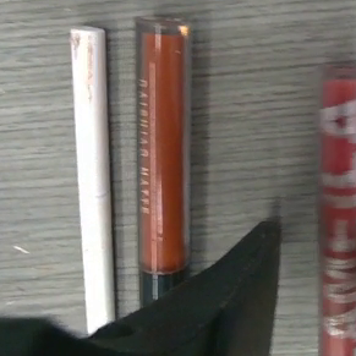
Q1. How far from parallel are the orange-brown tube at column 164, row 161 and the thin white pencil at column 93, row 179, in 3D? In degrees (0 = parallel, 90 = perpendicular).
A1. 5°.

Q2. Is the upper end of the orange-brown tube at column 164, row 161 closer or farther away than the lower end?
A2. Closer.

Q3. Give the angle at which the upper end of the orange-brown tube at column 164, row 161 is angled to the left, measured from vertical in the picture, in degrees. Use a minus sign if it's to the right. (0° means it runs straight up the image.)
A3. 1

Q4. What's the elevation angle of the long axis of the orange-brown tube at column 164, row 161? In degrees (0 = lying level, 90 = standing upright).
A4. 3°.

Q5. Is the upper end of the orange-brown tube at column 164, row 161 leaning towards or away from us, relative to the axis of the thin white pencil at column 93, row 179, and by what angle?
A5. Away from us by 5°.

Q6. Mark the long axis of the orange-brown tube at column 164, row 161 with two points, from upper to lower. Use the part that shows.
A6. column 163, row 18 and column 166, row 303

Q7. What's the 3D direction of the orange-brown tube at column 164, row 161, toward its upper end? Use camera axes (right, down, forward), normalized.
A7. (-0.01, -0.95, -0.31)

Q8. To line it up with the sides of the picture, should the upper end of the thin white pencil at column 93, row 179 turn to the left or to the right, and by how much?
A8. Turn it to the right by 3°.

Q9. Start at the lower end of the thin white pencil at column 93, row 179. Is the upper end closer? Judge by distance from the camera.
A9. Yes.

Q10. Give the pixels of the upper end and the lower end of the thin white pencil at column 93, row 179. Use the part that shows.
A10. column 87, row 28 and column 101, row 331

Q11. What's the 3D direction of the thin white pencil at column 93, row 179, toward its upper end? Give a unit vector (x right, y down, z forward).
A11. (0.01, -0.92, -0.39)

